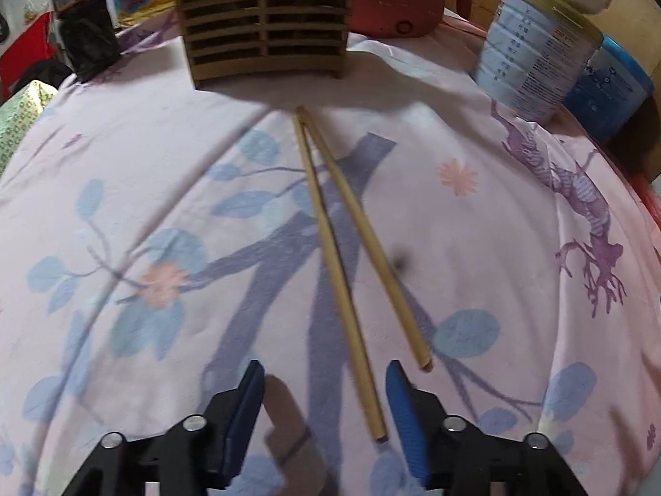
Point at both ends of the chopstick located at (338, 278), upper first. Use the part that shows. (294, 116) and (379, 441)
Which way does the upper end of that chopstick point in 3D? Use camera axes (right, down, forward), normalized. x=-0.23, y=-0.85, z=0.47
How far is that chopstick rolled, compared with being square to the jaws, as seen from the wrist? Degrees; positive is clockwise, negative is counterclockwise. -16
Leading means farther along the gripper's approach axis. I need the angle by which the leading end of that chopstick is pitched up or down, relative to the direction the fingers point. Up by 54 degrees
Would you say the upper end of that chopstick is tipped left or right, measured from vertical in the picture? Left
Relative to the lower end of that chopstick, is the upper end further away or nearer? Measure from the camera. Further away
